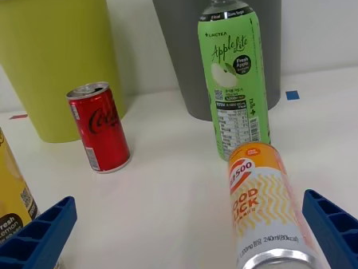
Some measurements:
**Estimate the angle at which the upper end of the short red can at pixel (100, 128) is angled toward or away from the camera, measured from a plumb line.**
1° toward the camera

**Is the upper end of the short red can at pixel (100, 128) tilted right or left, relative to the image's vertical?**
left

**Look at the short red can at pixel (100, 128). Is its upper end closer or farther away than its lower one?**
closer

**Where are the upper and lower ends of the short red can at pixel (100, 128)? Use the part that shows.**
(86, 84) and (114, 171)

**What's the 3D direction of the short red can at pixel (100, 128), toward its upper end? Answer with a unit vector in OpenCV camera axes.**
(-0.19, -0.87, -0.45)

